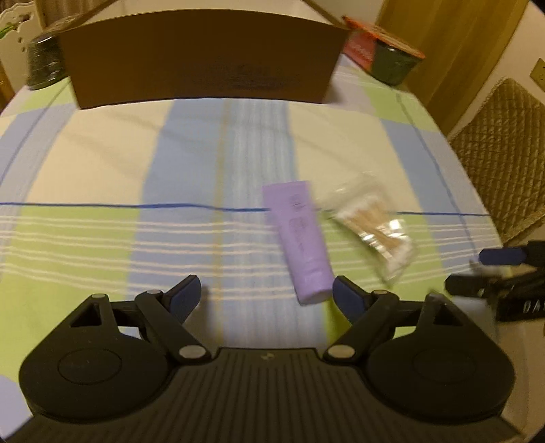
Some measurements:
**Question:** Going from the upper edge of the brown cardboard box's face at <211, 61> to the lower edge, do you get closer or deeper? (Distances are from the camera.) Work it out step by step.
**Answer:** Normal (right, down, forward): (0.16, 0.88, -0.45)
Result: deeper

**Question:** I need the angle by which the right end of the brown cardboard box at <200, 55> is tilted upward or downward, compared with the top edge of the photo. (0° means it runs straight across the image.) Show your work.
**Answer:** Ends: right <343, 68>; left <59, 77>
Result: 2° upward

